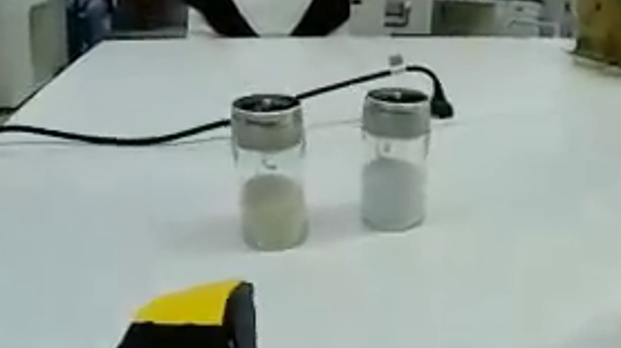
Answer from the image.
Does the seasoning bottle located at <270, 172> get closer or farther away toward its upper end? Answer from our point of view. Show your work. Ends: upper <265, 94>; lower <279, 250>
Axis, lower to upper (right, down, forward): x=-0.04, y=-0.91, z=-0.42
Result: closer
